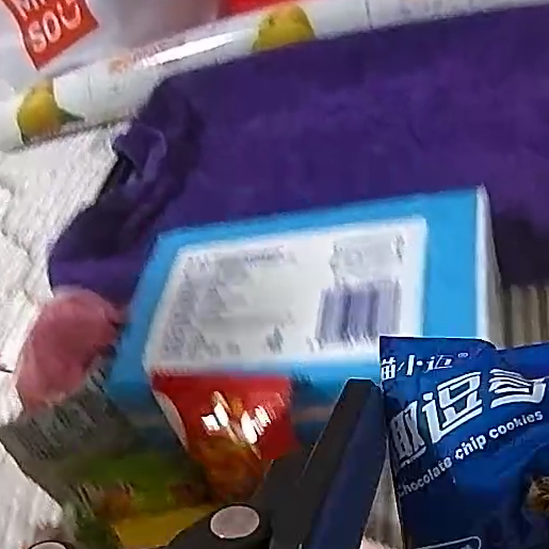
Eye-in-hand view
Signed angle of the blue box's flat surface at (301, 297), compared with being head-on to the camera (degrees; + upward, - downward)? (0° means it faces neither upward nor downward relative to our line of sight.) 40
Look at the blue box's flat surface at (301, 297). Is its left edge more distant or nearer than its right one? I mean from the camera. more distant
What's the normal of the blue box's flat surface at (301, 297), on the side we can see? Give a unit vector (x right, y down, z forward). [-0.39, -0.63, -0.67]
